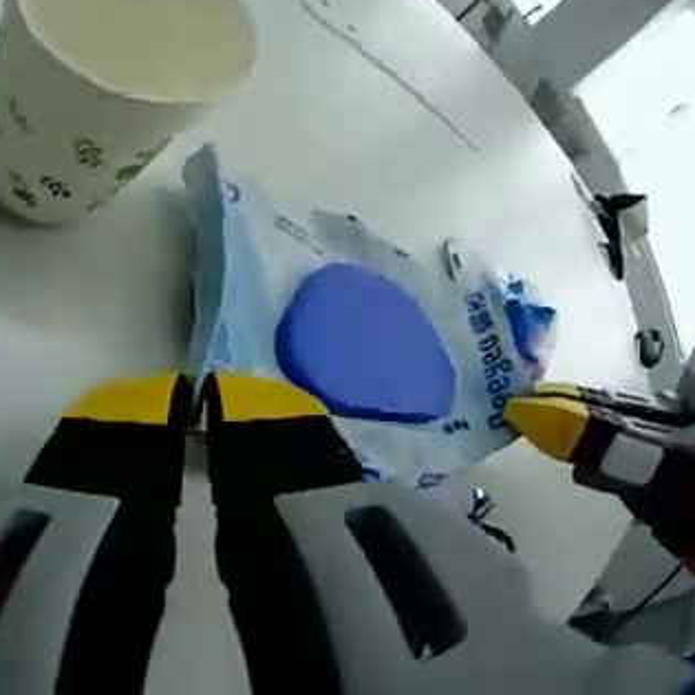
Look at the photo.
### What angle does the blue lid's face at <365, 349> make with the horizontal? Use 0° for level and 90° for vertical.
1°

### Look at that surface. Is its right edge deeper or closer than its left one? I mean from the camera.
Deeper

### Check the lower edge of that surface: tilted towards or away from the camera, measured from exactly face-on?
Towards the camera

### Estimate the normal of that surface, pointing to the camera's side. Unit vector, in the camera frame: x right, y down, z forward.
[0.74, -0.25, -0.63]

